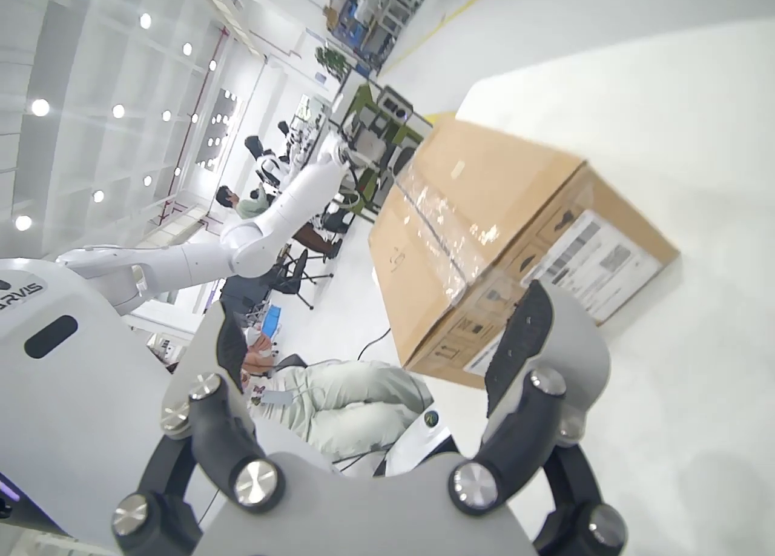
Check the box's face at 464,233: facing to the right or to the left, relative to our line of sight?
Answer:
Left
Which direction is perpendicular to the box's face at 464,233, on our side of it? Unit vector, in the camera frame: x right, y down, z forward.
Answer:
x=-0.84, y=-0.36, z=-0.41
